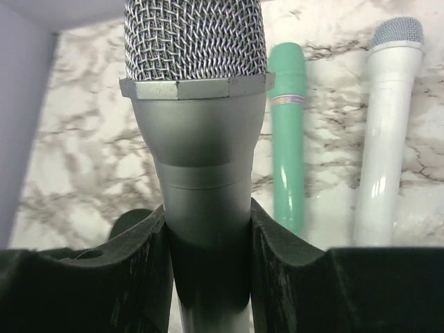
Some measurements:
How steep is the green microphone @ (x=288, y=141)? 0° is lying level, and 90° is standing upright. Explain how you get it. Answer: Ends: upper (x=288, y=42); lower (x=287, y=235)
Axis, lower to upper (right, down, forward): x=0.02, y=-1.00, z=0.07
Up: x=-0.43, y=-0.16, z=-0.89
Result: 5 degrees
